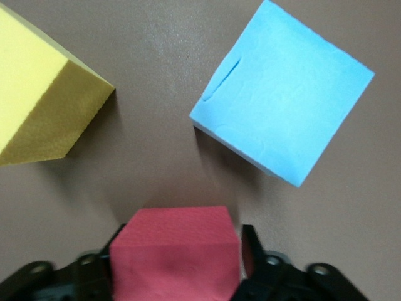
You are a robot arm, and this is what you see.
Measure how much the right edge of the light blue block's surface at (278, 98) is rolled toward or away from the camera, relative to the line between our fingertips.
0 degrees
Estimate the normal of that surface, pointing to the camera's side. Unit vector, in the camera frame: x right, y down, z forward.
(-0.01, 0.05, -1.00)
